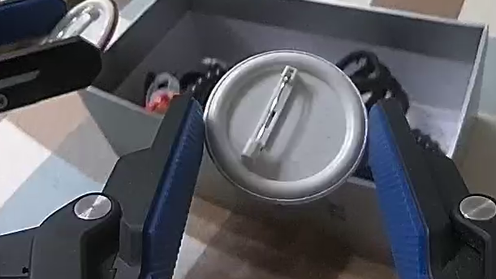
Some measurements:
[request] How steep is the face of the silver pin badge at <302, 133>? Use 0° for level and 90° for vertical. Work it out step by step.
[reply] Normal (right, down, forward): (-0.07, -0.27, -0.96)
Up: (-0.22, -0.61, -0.76)
Result: 25°.
